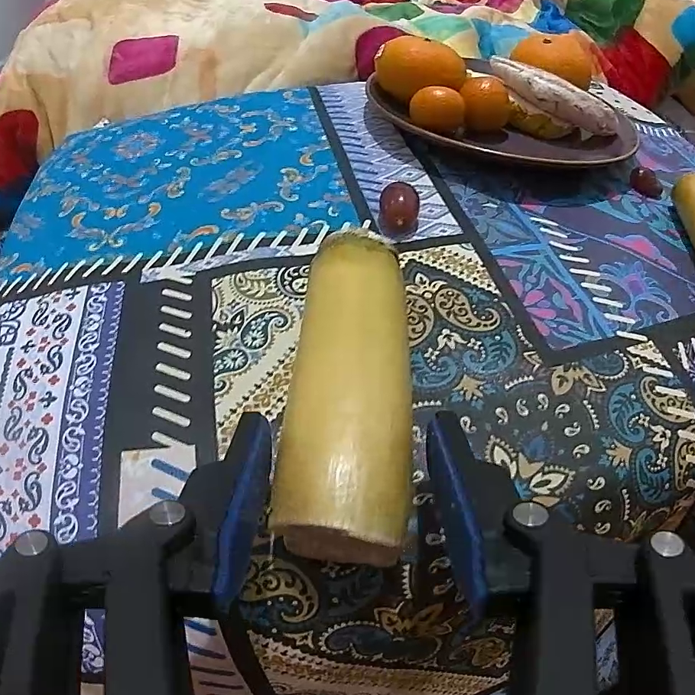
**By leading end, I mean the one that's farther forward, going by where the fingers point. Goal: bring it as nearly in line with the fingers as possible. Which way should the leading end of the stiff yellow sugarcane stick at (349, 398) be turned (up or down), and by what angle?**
turn it down by 33°

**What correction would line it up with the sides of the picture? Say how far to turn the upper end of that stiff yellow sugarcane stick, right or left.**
turn it left by 4°

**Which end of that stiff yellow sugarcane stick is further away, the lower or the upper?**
upper

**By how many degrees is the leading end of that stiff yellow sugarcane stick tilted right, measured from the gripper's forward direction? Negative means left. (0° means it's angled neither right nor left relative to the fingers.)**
4

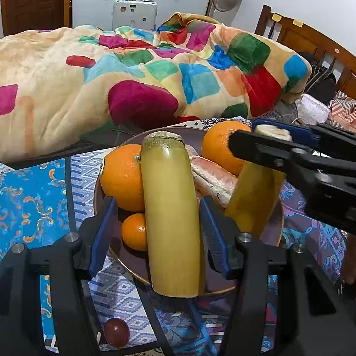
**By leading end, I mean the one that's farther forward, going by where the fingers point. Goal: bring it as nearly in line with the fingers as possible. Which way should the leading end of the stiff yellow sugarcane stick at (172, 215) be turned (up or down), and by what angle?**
turn it down by 49°

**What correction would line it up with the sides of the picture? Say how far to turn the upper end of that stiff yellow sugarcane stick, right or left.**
turn it right by 7°

